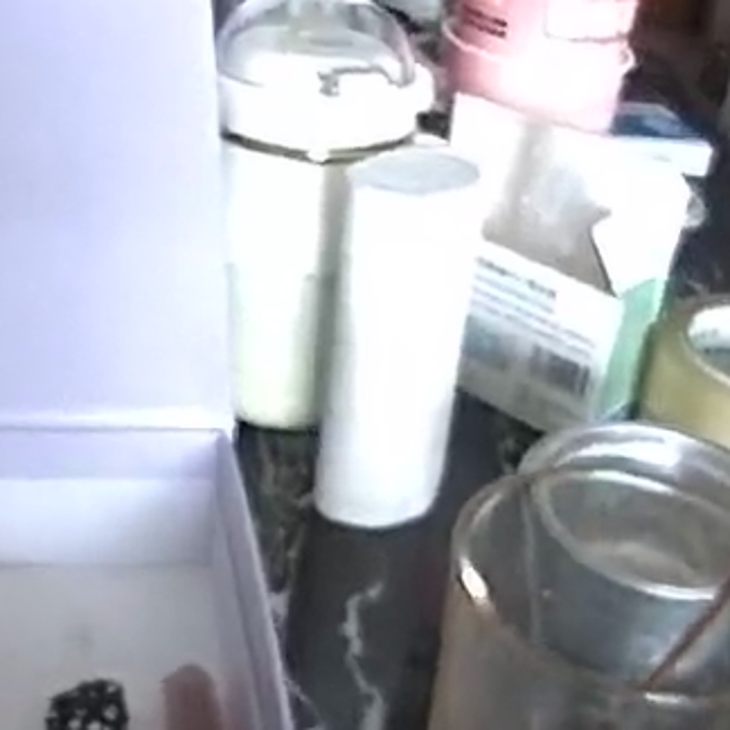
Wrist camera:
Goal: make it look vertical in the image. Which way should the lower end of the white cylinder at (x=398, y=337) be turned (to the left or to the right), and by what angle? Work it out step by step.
Ends: lower (x=374, y=530); upper (x=418, y=144)
Result: turn it 7 degrees right
